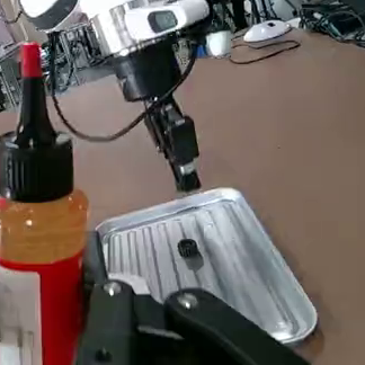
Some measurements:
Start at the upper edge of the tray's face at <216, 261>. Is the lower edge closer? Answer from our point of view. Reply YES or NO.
YES
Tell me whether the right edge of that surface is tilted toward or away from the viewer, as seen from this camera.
Toward the viewer
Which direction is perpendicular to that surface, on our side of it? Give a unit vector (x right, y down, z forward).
x=-0.27, y=-0.85, z=-0.45
